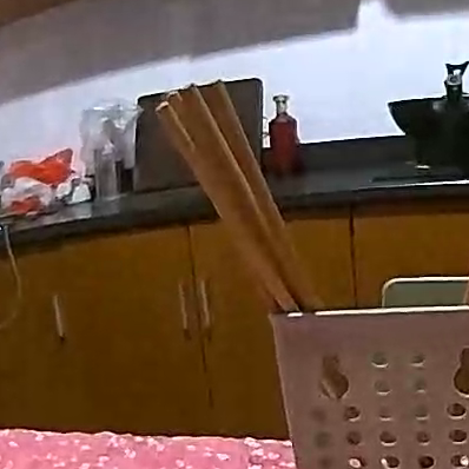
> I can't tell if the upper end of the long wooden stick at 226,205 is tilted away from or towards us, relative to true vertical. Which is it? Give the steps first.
Ends: upper 167,97; lower 290,311
Axis, lower to upper (right, down, forward): (-0.51, -0.81, -0.29)
Up: (-0.11, -0.99, -0.12)
Result: towards us
